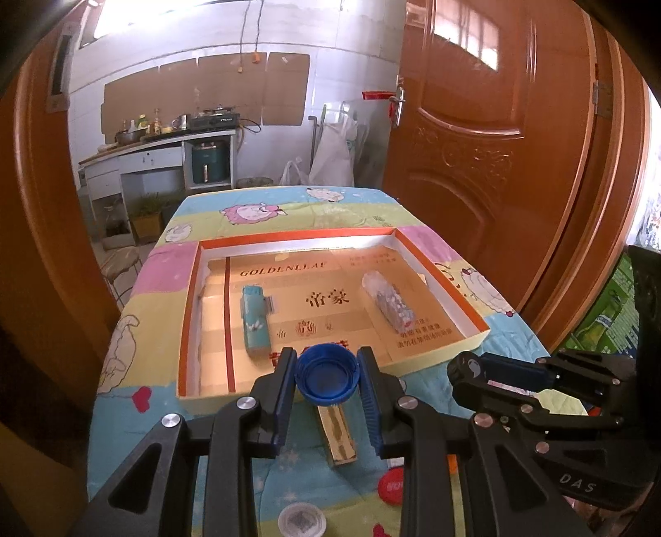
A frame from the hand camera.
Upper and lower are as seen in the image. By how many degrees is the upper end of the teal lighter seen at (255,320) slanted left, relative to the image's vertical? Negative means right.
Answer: 6
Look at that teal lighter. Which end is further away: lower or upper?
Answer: upper
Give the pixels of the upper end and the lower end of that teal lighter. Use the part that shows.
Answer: (252,284) and (259,355)
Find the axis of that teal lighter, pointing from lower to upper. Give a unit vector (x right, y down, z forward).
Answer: (-0.27, -0.63, 0.73)
